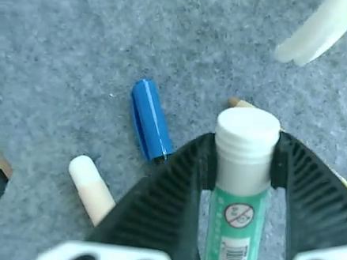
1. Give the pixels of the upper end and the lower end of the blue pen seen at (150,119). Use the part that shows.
(141,79) and (159,159)
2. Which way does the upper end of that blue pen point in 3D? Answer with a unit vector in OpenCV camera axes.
x=-0.24, y=-0.96, z=0.13
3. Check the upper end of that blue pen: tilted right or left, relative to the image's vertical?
Left.
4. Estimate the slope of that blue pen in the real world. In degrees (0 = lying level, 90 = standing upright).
1°.
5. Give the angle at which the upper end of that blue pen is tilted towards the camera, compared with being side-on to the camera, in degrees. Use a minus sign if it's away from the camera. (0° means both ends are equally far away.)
-10
